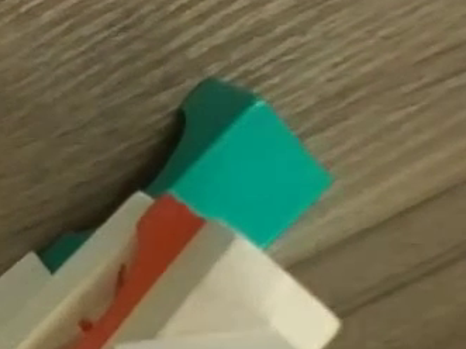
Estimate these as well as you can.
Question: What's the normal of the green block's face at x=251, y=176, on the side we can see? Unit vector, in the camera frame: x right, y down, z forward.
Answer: (0.36, 0.16, -0.92)

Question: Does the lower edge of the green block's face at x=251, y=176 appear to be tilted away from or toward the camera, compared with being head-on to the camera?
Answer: Away

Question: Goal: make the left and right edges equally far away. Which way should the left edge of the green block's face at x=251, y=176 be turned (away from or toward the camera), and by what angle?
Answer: Turn it 22° away from the camera

